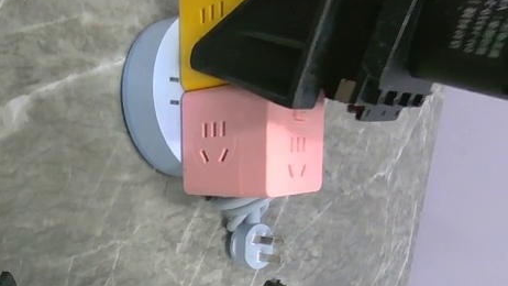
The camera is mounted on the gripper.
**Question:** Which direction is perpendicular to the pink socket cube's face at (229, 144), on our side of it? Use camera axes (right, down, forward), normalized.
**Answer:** x=-0.55, y=0.00, z=-0.83

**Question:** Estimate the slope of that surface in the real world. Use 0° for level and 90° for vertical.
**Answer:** 89°

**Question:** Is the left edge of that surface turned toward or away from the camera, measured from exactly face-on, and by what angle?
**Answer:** Away from the camera by 37°

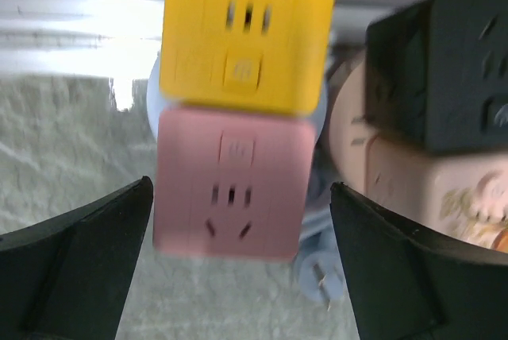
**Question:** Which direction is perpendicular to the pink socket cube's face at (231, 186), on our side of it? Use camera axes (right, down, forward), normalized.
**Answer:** x=0.06, y=0.29, z=-0.95

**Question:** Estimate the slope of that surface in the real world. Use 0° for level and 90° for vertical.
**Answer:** 1°

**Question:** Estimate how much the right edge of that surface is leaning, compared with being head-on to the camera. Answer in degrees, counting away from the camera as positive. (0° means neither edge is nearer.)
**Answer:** 0

